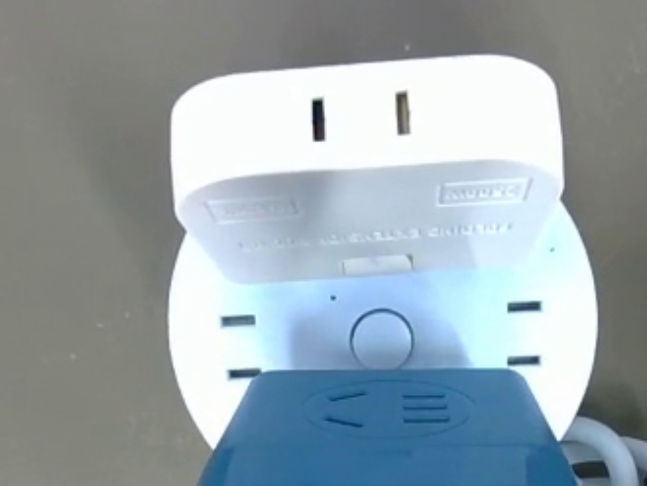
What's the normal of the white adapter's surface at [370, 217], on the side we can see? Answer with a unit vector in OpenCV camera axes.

(0.03, 0.94, -0.34)

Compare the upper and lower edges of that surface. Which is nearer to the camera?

upper

